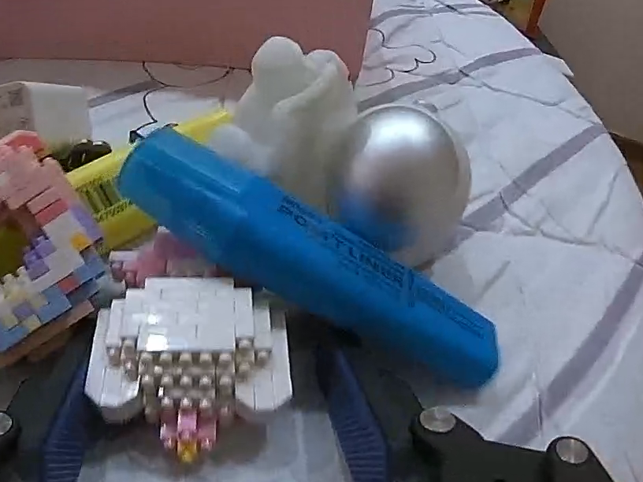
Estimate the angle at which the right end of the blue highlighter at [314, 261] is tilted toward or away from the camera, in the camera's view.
10° away.
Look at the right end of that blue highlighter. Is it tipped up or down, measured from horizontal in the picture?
Down.
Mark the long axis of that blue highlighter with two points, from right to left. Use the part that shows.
[497, 368] and [129, 154]
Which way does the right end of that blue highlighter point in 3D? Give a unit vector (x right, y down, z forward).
[0.86, 0.50, 0.14]
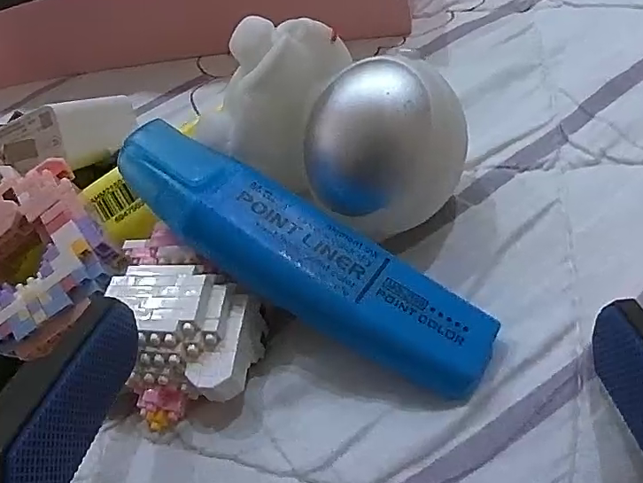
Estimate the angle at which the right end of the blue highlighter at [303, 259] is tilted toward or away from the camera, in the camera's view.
15° toward.
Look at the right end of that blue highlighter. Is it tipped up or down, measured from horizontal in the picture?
Down.
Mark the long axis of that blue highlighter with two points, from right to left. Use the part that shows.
[486, 369] and [127, 137]
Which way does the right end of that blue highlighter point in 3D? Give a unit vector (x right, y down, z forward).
[0.83, 0.52, -0.21]
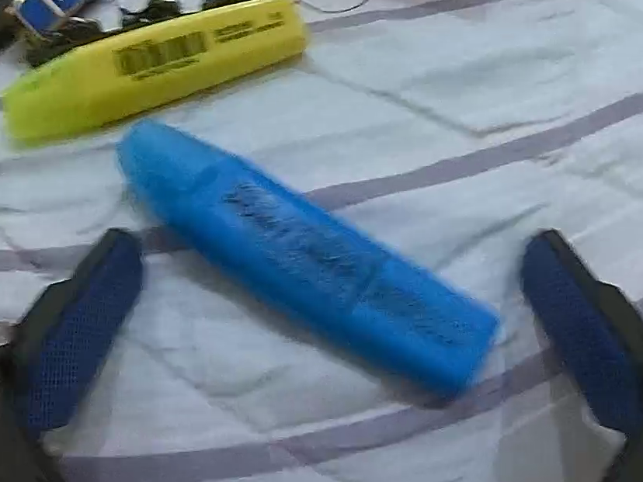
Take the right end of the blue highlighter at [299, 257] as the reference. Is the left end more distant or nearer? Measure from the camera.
More distant.
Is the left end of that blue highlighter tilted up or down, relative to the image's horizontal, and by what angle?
33° up.
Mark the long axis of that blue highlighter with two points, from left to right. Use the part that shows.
[126, 134] and [482, 362]
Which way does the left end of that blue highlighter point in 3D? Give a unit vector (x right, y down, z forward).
[-0.83, -0.52, 0.23]
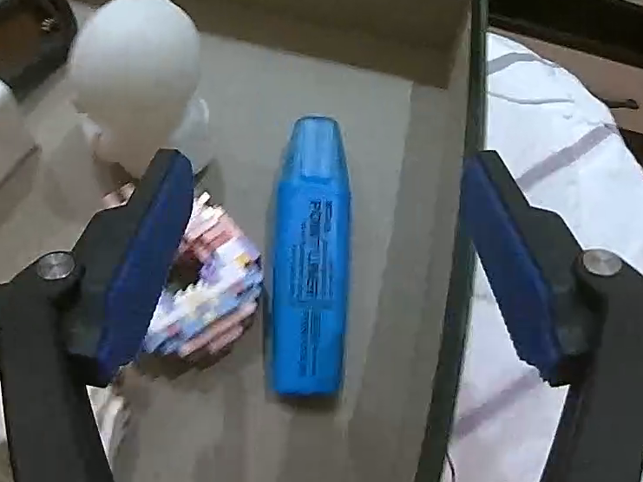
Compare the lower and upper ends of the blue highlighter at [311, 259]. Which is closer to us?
Lower.
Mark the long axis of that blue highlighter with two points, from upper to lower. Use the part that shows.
[322, 115] and [299, 401]
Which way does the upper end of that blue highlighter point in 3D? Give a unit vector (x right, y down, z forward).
[0.07, -0.95, 0.31]
